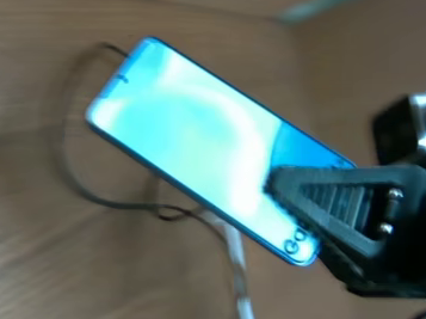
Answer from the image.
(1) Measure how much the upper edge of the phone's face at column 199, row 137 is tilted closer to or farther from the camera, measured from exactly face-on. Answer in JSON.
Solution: {"direction": "farther", "degrees": 20}
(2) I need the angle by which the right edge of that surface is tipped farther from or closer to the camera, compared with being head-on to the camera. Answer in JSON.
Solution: {"direction": "farther", "degrees": 15}
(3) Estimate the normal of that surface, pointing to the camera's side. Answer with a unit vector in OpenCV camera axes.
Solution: x=0.27, y=-0.28, z=-0.92
